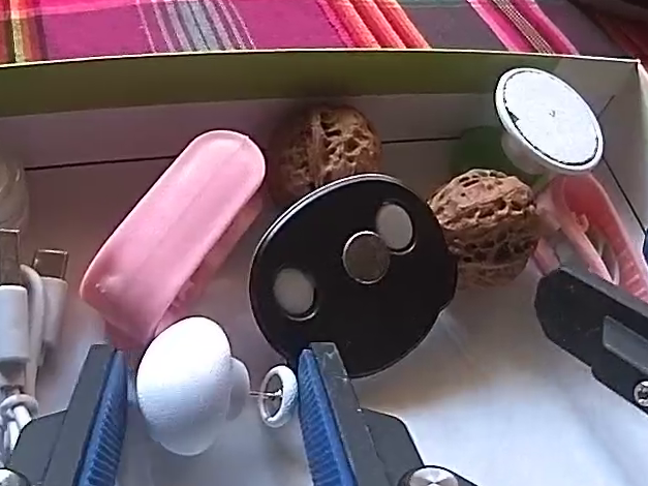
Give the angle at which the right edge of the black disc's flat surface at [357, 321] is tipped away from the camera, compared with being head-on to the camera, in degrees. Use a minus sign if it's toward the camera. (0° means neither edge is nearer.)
23
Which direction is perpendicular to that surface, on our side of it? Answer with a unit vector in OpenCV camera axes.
x=0.34, y=-0.08, z=-0.94
